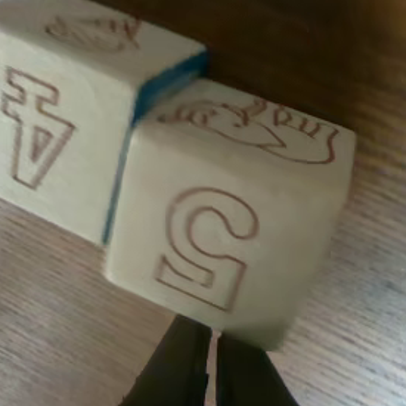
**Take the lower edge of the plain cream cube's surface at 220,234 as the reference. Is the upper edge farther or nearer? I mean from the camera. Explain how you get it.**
Normal (right, down, forward): [-0.30, 0.44, -0.84]
Result: nearer

